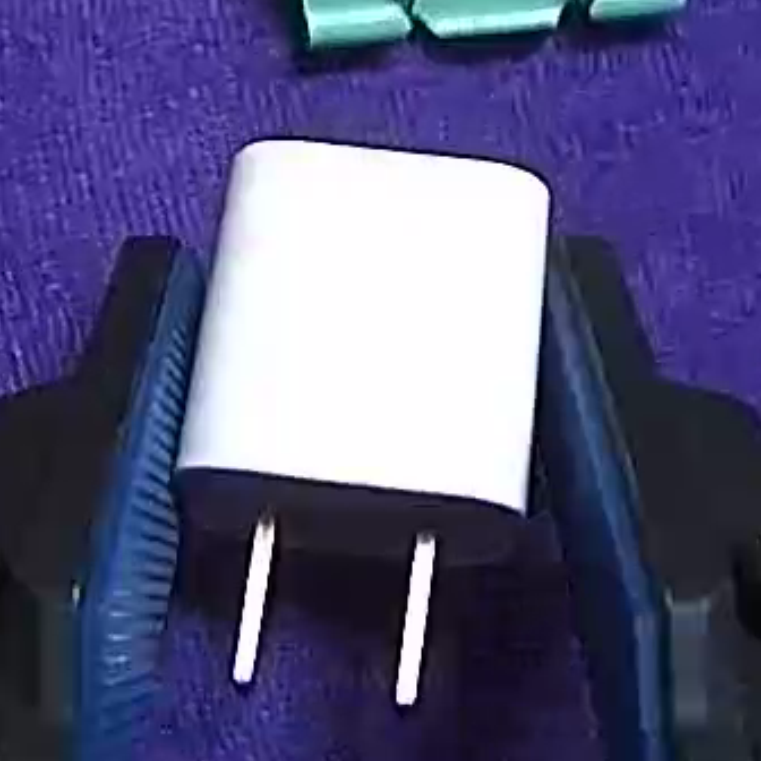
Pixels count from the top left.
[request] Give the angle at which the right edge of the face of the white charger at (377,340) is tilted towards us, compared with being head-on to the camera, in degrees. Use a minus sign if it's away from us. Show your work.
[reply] Normal (right, down, forward): [0.09, -0.25, -0.96]
Result: -5
